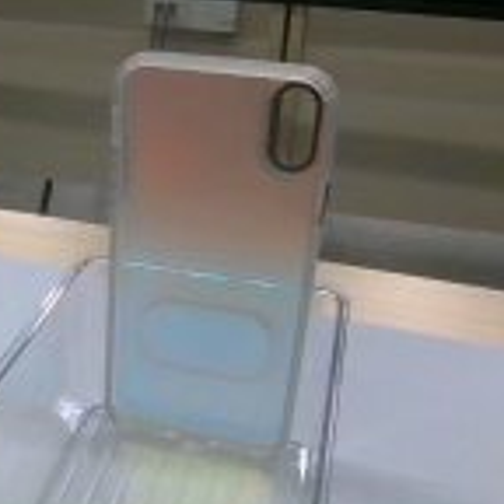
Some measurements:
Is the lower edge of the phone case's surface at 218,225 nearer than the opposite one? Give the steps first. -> Normal (right, down, forward): (-0.12, 0.39, -0.91)
Result: no
